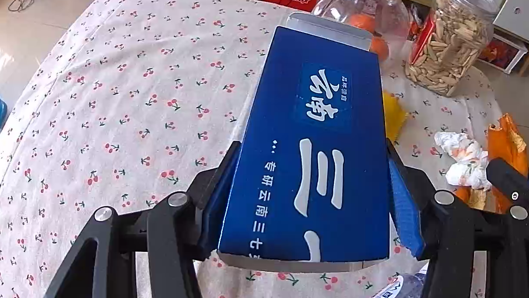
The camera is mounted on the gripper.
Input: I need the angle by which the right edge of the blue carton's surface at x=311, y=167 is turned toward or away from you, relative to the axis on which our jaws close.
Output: 13 degrees away from me
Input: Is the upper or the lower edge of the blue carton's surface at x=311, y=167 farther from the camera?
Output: the upper edge
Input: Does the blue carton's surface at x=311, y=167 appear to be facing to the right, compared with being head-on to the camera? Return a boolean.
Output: true
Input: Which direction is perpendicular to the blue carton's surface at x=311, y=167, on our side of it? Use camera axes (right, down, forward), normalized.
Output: (0.10, -0.43, -0.90)
